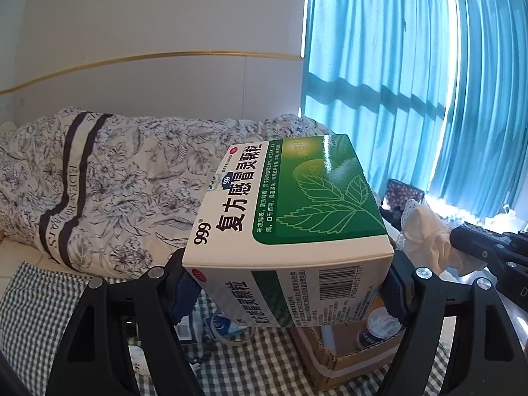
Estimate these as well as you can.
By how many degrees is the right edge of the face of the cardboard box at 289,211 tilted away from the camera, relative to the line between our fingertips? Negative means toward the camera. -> -8
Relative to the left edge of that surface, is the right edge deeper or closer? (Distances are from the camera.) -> closer
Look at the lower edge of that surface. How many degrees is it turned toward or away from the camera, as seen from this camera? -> 42° toward the camera
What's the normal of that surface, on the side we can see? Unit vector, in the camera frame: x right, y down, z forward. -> (-0.19, -0.71, -0.68)
